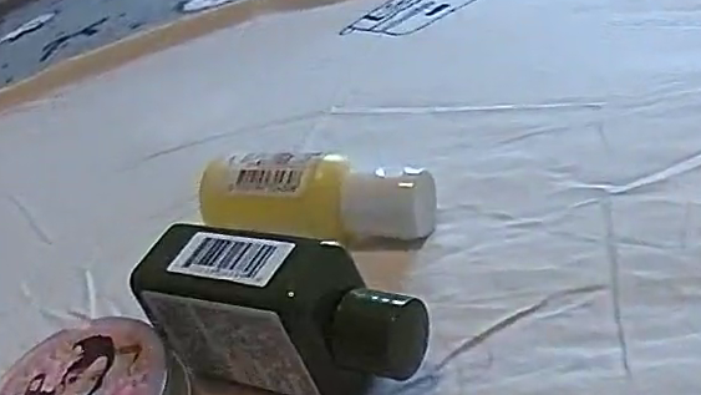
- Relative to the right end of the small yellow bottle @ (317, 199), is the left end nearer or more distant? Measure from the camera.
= more distant
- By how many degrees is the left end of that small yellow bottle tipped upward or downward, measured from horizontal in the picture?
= 7° upward
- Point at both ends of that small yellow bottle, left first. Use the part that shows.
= (199, 186) and (436, 215)
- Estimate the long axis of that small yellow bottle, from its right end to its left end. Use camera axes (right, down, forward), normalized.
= x=-0.93, y=-0.13, z=0.34
